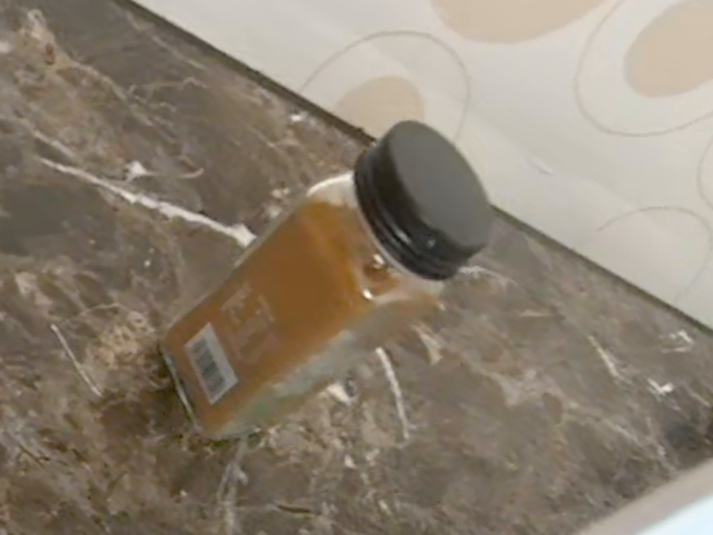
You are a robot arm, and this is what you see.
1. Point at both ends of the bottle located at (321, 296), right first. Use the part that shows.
(470, 166) and (186, 412)
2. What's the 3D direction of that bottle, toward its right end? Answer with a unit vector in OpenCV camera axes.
x=0.70, y=-0.56, z=-0.43
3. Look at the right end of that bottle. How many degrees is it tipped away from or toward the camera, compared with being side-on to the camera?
29° toward.
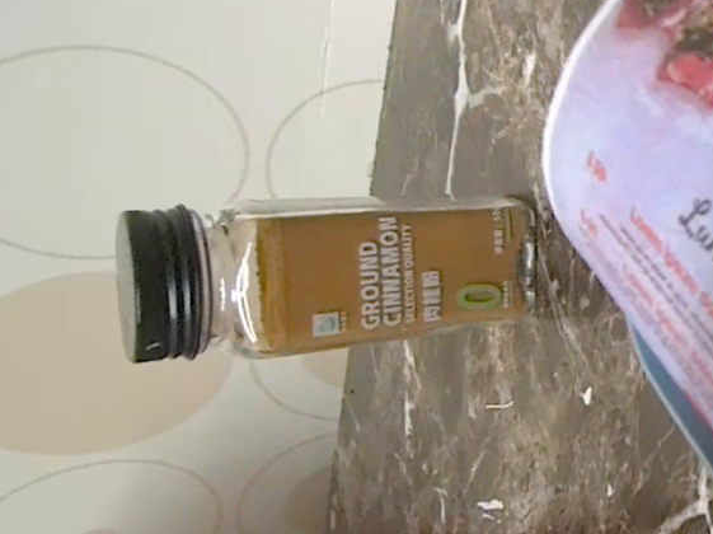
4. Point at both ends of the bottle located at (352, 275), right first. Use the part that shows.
(538, 260) and (118, 295)
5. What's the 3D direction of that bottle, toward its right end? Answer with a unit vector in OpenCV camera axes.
x=0.98, y=-0.06, z=0.18
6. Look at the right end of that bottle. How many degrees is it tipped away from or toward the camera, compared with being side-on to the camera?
10° away.
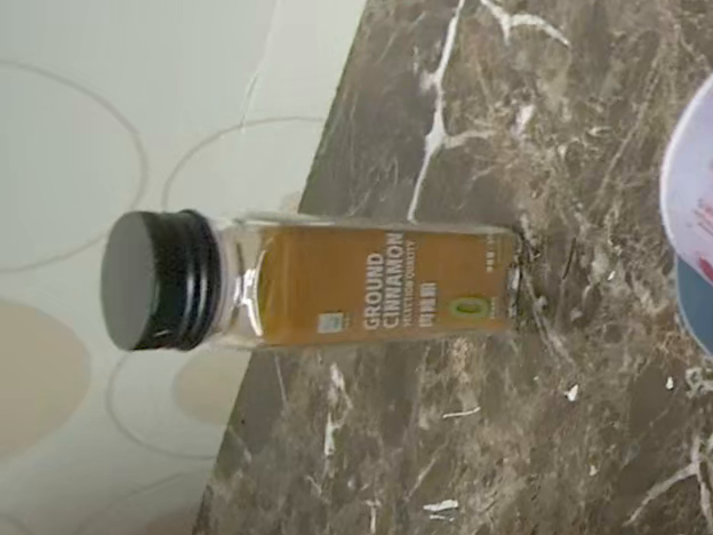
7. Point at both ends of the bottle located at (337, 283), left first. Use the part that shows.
(101, 279) and (518, 287)
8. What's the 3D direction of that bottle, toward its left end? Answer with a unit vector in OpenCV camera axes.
x=-0.94, y=-0.06, z=-0.34
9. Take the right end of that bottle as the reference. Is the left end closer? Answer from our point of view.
Yes.
